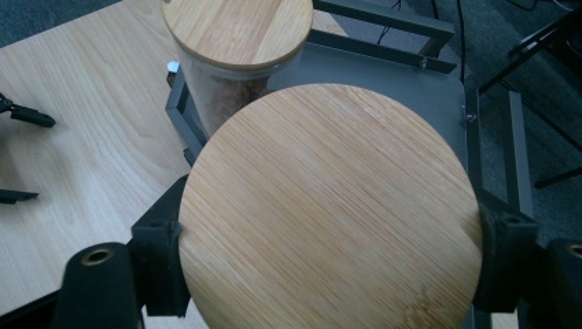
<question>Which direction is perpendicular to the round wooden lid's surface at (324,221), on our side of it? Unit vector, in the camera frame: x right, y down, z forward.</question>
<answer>(0.00, -0.15, -0.99)</answer>
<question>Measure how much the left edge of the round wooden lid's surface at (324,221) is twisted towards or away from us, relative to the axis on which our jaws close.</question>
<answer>0 deg</answer>
